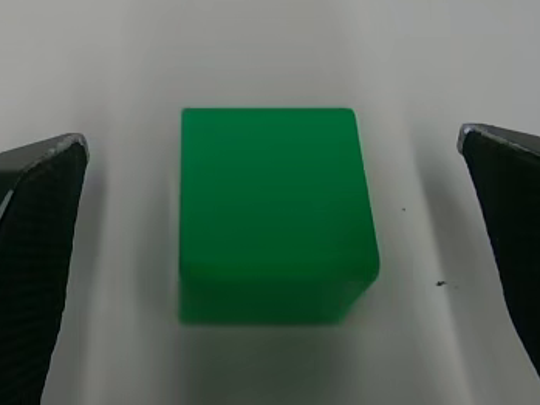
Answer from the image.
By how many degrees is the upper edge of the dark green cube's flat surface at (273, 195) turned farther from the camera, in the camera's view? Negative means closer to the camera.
27
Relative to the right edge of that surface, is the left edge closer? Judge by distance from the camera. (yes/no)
yes
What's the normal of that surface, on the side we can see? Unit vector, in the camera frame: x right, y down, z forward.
x=0.13, y=-0.45, z=-0.88
